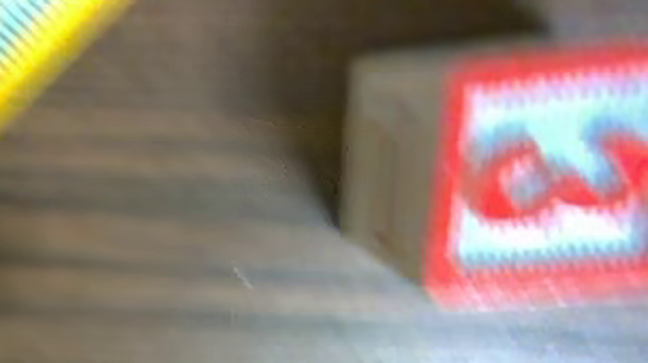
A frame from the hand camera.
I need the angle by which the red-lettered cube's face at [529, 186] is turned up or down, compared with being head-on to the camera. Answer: down by 14°
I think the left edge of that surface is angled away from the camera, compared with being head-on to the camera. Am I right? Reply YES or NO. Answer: NO
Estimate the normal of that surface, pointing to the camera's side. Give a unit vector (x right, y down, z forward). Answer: x=0.32, y=0.18, z=-0.93
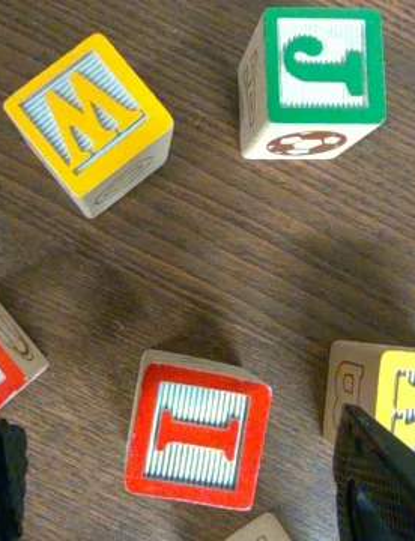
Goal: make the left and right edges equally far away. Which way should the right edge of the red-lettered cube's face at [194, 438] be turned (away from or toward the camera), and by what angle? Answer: turn it toward the camera by 6°
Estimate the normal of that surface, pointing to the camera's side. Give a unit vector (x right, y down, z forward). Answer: x=0.13, y=-0.06, z=-0.99
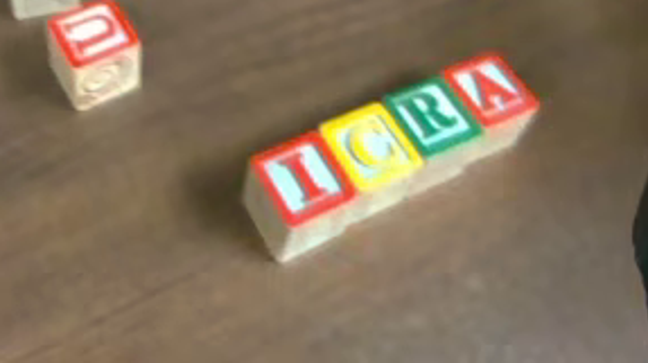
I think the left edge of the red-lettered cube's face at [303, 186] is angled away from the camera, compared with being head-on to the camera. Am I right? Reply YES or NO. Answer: NO
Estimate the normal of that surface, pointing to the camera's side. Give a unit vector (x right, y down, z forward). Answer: x=0.18, y=-0.47, z=-0.86
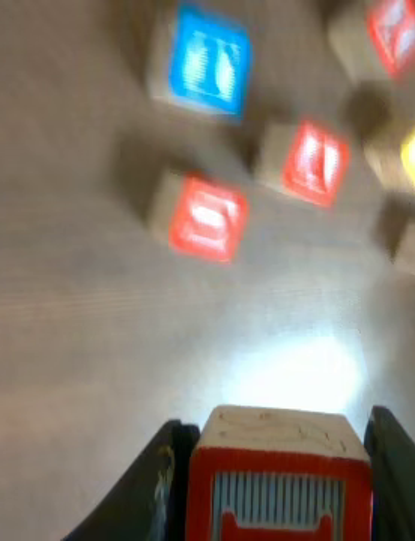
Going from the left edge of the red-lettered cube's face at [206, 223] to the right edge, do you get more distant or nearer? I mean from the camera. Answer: more distant
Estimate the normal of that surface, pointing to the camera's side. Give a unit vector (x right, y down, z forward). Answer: x=0.38, y=0.28, z=-0.88
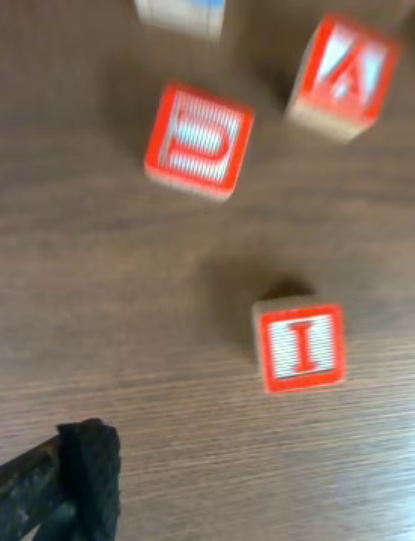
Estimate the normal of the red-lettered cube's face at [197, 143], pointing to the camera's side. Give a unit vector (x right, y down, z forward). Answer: x=0.00, y=0.09, z=-1.00
